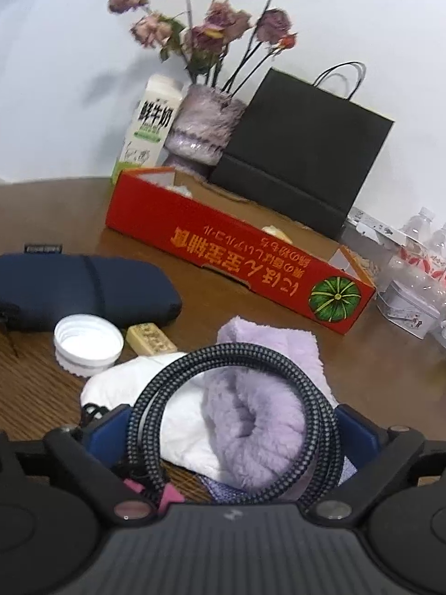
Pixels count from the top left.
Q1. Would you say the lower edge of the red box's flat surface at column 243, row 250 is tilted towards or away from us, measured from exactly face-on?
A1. Away.

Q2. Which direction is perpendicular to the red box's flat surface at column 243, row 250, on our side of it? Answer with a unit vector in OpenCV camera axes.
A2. (-0.16, 0.40, -0.90)

